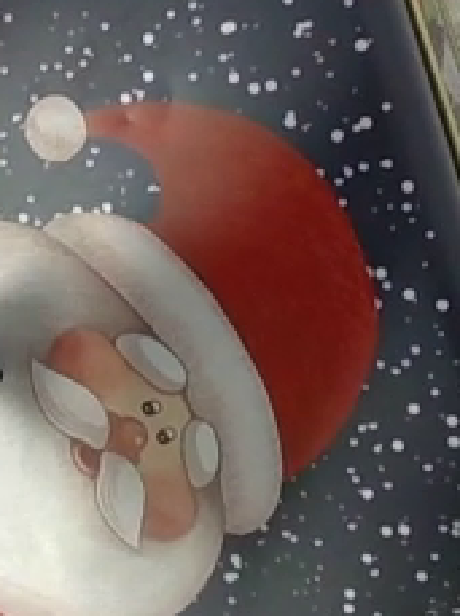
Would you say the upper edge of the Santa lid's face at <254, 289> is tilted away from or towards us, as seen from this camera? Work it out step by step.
Normal (right, down, forward): (-0.31, 0.27, -0.91)
Result: Towards us
